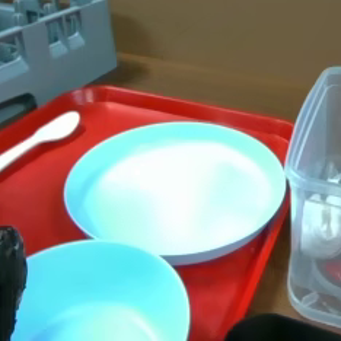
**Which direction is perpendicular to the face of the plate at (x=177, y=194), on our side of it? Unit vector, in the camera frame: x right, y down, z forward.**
[-0.05, -0.80, -0.59]

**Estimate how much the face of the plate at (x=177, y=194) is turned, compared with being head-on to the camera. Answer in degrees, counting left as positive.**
5

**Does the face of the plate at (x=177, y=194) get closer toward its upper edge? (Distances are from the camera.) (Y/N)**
N

